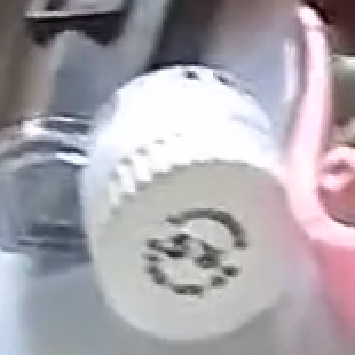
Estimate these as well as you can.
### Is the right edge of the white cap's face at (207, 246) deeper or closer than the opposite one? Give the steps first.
Normal (right, down, forward): (0.09, 0.55, -0.83)
Result: Deeper.

